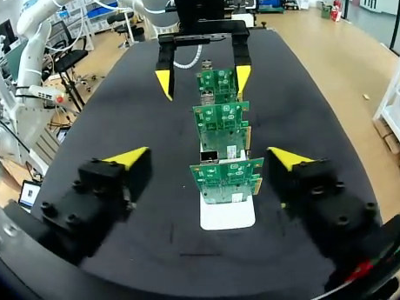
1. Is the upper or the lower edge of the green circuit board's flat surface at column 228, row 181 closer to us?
upper
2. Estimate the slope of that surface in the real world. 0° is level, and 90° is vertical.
89°
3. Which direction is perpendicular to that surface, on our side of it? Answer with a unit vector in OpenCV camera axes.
[-0.02, 0.82, -0.57]
